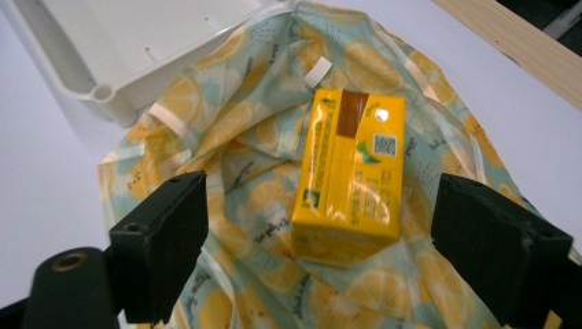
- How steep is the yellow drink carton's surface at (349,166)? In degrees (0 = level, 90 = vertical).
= 2°
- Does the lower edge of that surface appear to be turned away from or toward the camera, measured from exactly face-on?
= toward the camera
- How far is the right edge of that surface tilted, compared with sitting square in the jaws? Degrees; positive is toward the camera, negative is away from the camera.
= 0
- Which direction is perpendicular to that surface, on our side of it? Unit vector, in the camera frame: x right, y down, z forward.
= [0.00, -0.40, -0.92]
